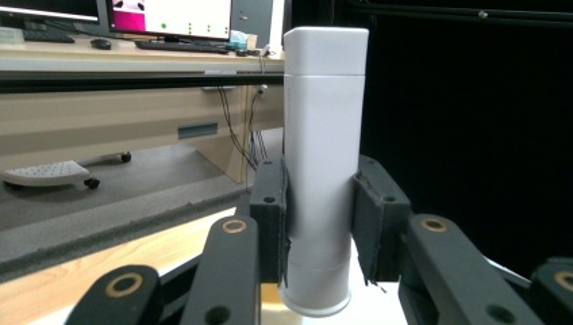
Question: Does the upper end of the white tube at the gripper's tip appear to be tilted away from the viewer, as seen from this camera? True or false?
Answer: False

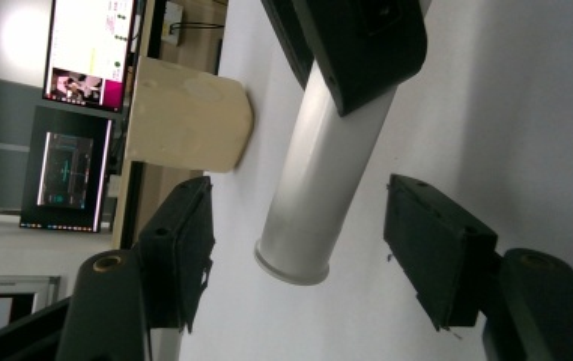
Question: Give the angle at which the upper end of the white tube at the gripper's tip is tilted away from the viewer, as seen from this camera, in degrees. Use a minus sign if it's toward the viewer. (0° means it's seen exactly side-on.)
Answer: -16

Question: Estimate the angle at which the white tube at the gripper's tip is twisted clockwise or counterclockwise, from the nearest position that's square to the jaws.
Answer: 17 degrees CW

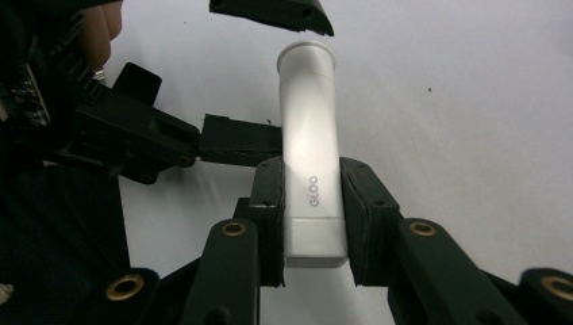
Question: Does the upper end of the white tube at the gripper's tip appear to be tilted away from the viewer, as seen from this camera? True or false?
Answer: True

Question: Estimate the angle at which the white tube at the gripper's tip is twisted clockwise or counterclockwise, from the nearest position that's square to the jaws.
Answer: 2 degrees CCW

